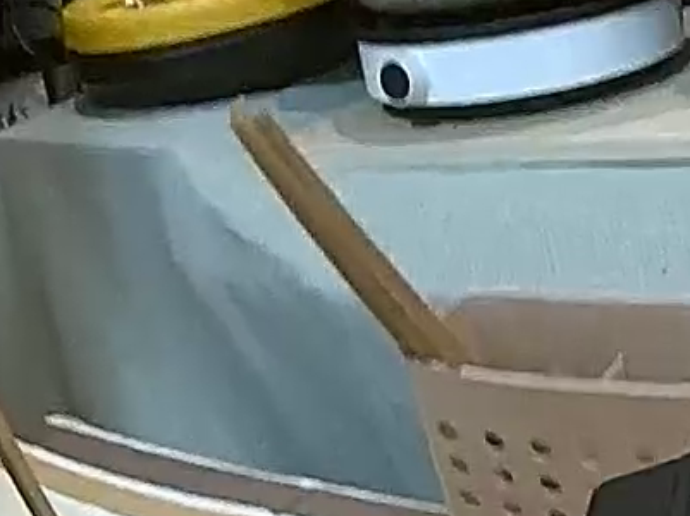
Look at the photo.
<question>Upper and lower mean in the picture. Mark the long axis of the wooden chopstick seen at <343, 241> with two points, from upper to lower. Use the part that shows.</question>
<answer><238, 106> and <455, 371></answer>
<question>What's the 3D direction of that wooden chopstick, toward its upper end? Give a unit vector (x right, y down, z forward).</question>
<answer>x=-0.60, y=-0.71, z=-0.36</answer>
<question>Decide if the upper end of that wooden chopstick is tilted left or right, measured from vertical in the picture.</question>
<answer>left</answer>
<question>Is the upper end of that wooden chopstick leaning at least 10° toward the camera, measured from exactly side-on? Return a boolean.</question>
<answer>true</answer>
